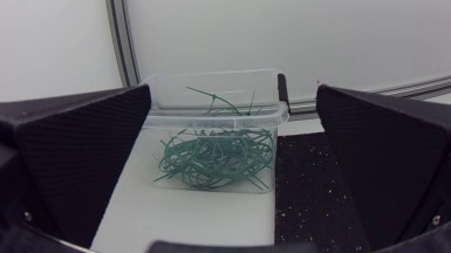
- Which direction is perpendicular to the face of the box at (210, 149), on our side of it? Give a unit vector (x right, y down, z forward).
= [-0.17, 0.65, -0.74]
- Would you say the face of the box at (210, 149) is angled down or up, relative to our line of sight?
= down
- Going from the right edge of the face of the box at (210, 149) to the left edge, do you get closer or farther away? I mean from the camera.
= farther away
